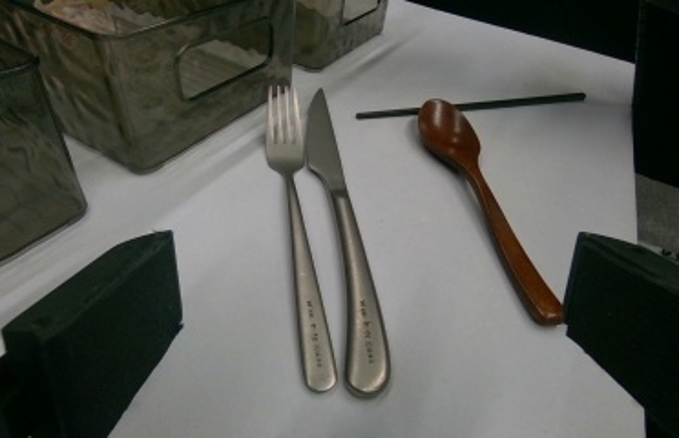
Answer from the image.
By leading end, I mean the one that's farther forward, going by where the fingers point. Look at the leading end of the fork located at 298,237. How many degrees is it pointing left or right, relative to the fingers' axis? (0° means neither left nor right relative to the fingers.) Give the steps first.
Ends: upper 275,86; lower 322,391
Axis, lower to upper (right, down, forward): x=-0.18, y=-0.71, z=0.68
Fingers: x=-0.01, y=-0.30, z=0.95
Result: left by 12°
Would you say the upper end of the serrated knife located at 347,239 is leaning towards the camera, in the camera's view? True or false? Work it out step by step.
Ends: upper 312,91; lower 384,394
Axis, lower to upper (right, down, forward): x=-0.16, y=-0.71, z=0.68
Result: false
